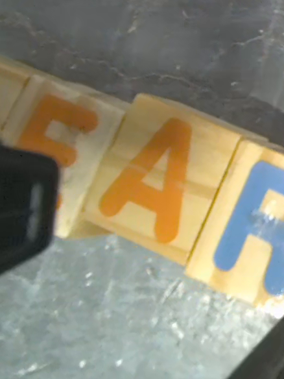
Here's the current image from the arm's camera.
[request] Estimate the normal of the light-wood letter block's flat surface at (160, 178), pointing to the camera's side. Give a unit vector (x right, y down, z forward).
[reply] [-0.66, -0.04, -0.75]
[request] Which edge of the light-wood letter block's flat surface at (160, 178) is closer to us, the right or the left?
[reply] the right edge
